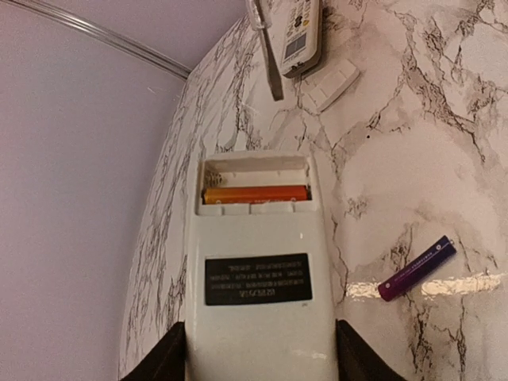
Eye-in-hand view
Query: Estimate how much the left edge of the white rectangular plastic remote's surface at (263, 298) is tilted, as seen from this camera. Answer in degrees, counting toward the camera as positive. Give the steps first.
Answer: Normal (right, down, forward): (-0.05, -0.50, -0.87)
Result: -1
